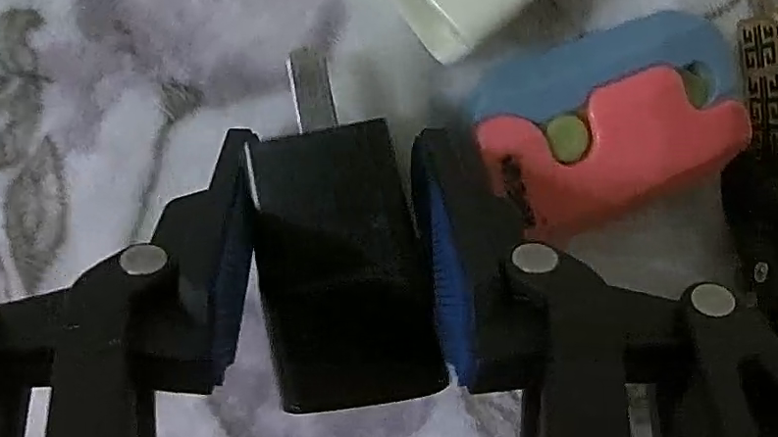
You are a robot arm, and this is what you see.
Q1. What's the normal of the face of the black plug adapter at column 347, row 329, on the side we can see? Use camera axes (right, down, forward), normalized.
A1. x=0.07, y=0.15, z=-0.99

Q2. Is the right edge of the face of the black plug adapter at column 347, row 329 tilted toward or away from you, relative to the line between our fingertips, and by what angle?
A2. 2° toward me

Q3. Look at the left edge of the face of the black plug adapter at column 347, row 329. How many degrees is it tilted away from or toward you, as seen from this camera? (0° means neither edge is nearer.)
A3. 0°

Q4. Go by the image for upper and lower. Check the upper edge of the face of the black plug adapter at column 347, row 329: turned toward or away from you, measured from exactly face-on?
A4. toward me

